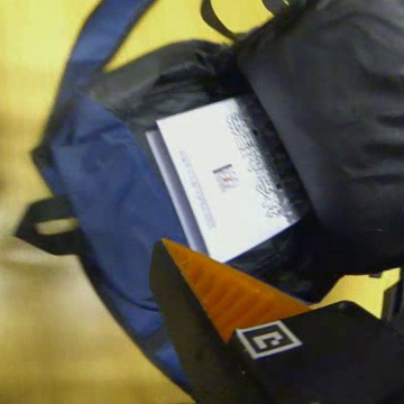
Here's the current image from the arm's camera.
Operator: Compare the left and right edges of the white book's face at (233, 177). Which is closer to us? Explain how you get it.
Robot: Normal (right, down, forward): x=0.49, y=-0.04, z=-0.87
Result: the left edge
